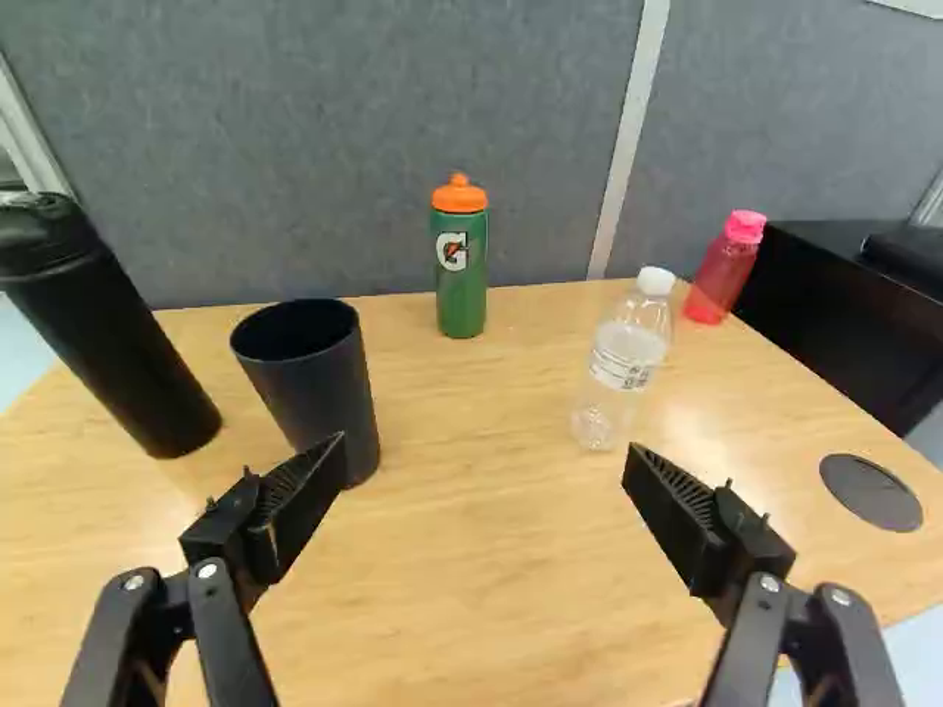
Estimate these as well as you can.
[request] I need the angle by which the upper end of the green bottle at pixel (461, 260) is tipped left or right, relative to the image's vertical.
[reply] Left by 1°.
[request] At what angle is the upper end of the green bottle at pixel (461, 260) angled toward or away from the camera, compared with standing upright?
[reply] Away by 1°.
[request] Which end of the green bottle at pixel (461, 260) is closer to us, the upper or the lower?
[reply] Upper.
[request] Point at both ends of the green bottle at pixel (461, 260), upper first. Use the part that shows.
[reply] (459, 173) and (462, 338)
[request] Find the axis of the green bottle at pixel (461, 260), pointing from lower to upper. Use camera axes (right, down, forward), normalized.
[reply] x=0.00, y=-0.81, z=-0.59
